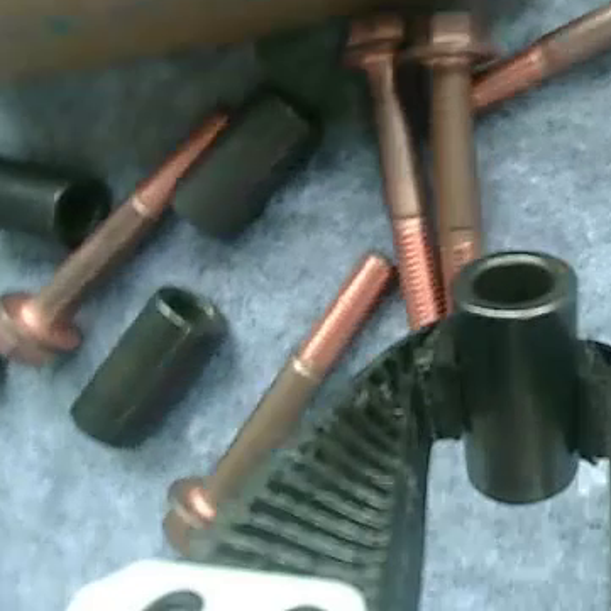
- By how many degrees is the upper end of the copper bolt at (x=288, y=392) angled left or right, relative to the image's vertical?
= 37° right
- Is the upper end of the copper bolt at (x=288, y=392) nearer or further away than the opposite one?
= nearer
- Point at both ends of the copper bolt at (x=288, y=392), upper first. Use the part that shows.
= (x=389, y=261) and (x=171, y=546)
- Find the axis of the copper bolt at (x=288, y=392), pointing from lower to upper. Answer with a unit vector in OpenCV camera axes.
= x=0.57, y=-0.79, z=-0.23
